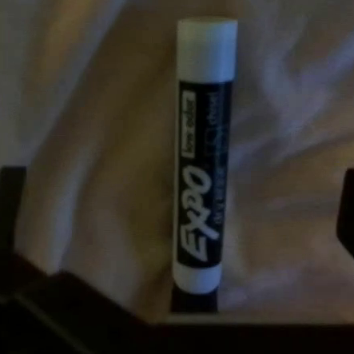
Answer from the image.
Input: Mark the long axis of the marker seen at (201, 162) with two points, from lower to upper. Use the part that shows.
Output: (192, 314) and (210, 16)
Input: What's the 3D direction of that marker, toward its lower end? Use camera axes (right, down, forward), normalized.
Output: x=-0.05, y=0.90, z=0.43
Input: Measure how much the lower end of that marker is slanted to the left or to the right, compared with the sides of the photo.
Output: Left by 4°.
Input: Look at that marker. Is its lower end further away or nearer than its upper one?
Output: Further away.
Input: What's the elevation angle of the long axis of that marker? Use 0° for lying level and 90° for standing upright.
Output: 2°.
